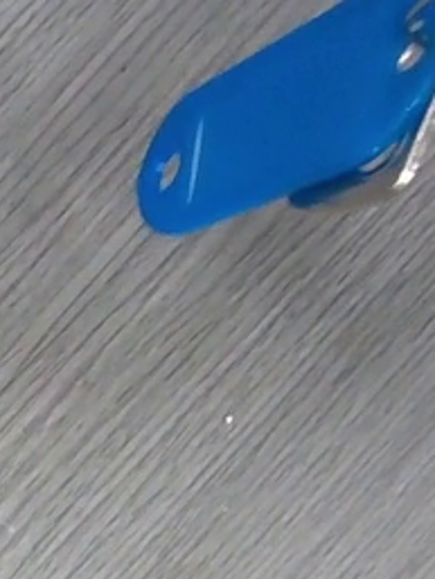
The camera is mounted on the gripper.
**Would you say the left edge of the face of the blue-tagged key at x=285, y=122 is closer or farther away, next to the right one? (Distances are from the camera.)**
Farther away

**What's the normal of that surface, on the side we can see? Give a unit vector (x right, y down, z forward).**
x=-0.73, y=-0.06, z=-0.68

